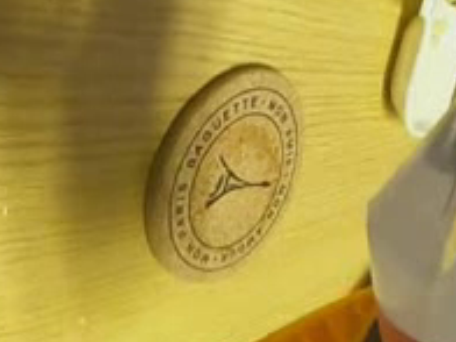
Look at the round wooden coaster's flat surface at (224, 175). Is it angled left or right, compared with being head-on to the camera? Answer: right
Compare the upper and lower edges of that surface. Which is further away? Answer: the lower edge
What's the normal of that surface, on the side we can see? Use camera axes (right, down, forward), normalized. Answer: [0.76, 0.27, -0.59]
